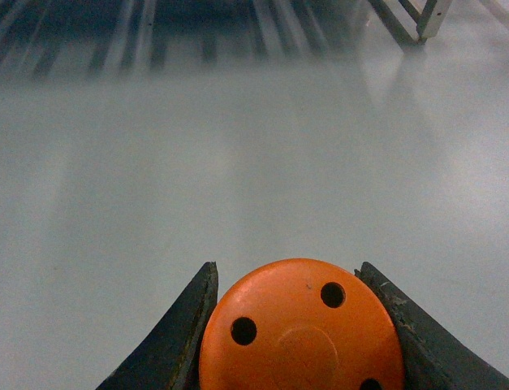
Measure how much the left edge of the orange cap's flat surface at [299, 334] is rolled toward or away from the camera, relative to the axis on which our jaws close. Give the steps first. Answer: Normal (right, down, forward): (-0.04, -0.50, -0.86)
Line between the fingertips: (1.00, 0.01, -0.01)
Result: 2 deg away from the camera
